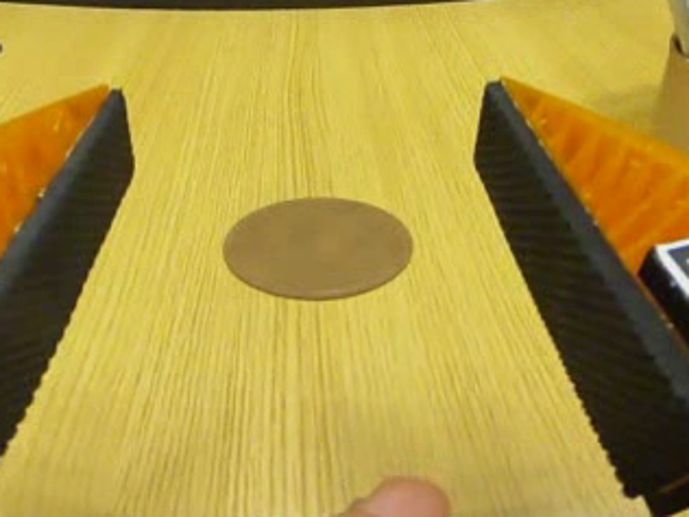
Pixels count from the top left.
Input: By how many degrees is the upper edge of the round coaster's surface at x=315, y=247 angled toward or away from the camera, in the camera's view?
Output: 45 degrees away
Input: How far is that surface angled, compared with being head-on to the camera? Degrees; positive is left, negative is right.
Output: 2
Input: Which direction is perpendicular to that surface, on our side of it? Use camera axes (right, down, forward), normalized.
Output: (0.00, -0.70, -0.72)
